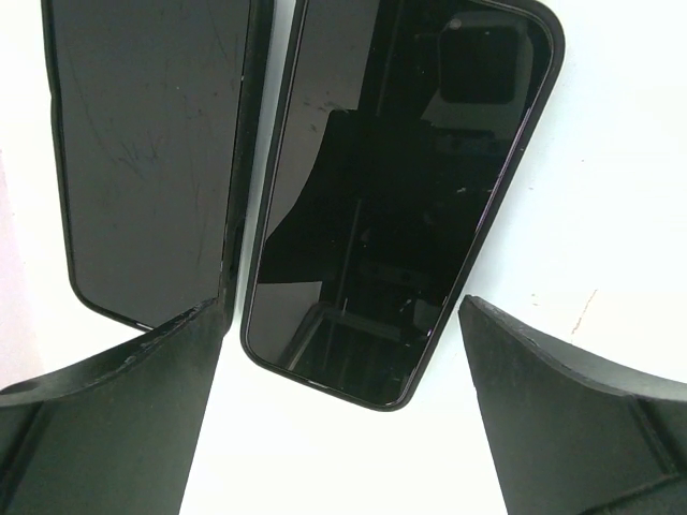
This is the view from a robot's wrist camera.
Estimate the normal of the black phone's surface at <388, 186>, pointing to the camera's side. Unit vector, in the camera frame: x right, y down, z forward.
(-0.19, 0.41, -0.89)
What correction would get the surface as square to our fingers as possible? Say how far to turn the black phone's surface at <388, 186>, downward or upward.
Turn it 25 deg down.
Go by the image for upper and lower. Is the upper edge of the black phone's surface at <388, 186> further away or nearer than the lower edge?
Nearer.
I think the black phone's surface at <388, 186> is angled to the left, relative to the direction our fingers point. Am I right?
Yes.
